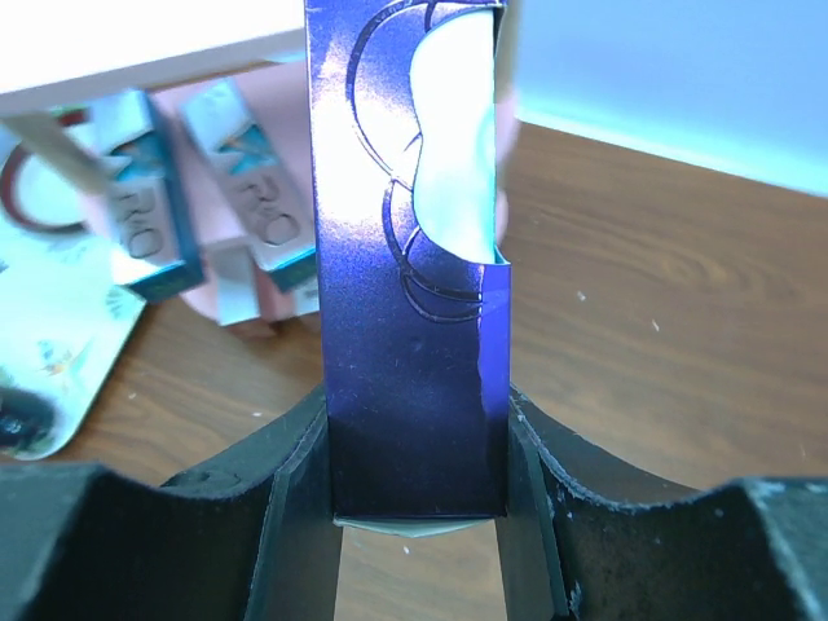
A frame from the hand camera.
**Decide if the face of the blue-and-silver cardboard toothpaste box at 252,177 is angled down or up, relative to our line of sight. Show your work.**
Normal (right, down, forward): x=-0.06, y=-0.40, z=-0.91
Result: up

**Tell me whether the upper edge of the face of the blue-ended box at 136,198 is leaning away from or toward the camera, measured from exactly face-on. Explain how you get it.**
Normal (right, down, forward): x=-0.09, y=-0.37, z=-0.92
Result: away from the camera

